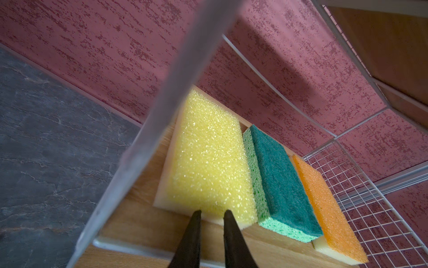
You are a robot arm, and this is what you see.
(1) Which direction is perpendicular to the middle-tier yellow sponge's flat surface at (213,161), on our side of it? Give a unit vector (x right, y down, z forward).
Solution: x=0.55, y=-0.59, z=-0.60
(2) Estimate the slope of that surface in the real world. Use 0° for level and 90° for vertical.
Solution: 4°
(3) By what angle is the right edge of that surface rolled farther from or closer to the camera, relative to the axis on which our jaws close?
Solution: farther by 32°
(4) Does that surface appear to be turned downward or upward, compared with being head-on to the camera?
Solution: up
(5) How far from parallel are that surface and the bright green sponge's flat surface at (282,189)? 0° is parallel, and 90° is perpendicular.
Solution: 3°
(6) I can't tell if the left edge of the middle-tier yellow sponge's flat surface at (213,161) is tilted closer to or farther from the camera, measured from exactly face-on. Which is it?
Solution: closer
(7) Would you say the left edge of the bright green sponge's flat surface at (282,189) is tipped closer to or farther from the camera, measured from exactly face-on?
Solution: closer
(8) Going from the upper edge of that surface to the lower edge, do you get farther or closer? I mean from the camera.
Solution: closer
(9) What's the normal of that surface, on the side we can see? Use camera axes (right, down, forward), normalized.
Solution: x=0.58, y=-0.60, z=-0.55
